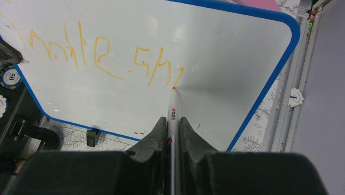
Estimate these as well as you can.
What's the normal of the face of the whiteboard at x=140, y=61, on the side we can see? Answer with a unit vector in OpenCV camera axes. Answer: [-0.20, 0.64, -0.74]
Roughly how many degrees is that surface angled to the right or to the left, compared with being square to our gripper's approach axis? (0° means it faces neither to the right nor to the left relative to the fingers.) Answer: 11 degrees left
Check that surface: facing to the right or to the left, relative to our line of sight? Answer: left
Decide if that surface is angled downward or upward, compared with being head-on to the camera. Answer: down
